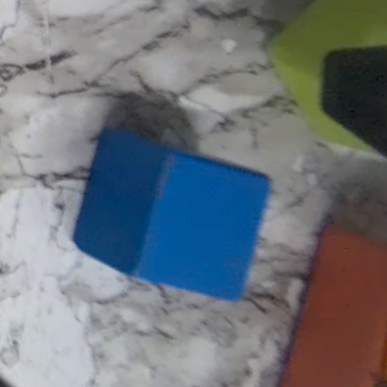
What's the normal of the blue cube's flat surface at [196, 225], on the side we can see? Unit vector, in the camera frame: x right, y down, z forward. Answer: (0.76, 0.30, -0.58)
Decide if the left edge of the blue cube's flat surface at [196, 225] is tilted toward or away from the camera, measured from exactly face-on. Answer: toward the camera
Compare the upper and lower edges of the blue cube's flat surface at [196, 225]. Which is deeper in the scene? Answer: the lower edge
